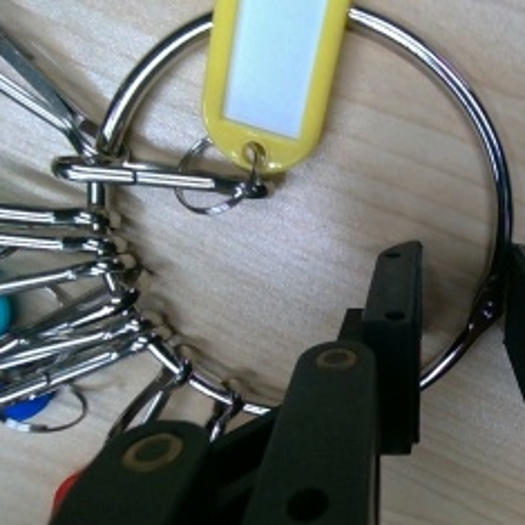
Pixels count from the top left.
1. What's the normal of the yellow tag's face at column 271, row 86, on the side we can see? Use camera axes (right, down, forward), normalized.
(-0.28, 0.35, -0.89)
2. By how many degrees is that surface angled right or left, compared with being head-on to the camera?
16 deg left
